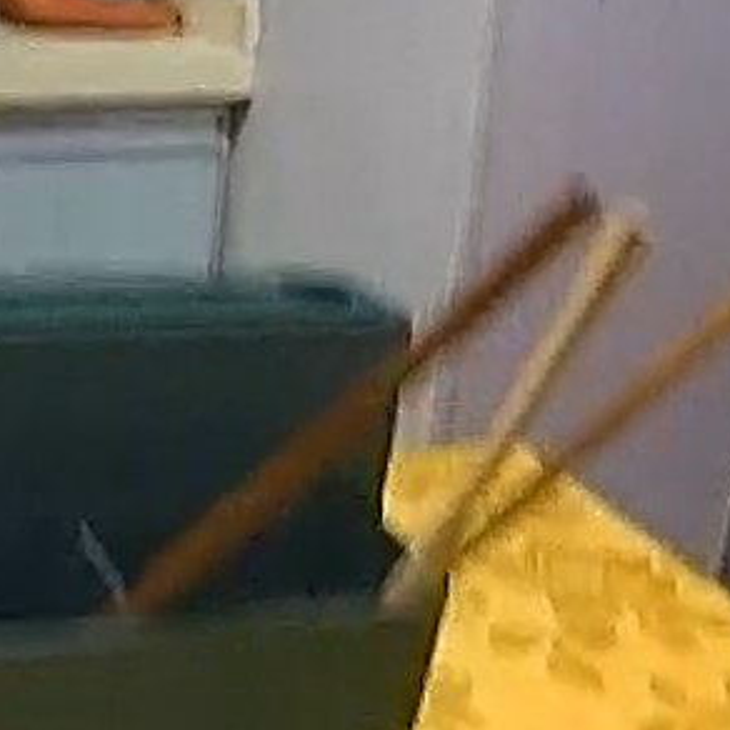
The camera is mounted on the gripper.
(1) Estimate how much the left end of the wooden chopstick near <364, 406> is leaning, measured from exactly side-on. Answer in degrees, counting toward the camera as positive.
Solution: -11
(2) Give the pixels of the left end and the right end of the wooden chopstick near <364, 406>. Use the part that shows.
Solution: <126, 614> and <593, 191>
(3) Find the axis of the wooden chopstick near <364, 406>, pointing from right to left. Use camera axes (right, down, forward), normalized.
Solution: (-0.74, 0.65, 0.17)
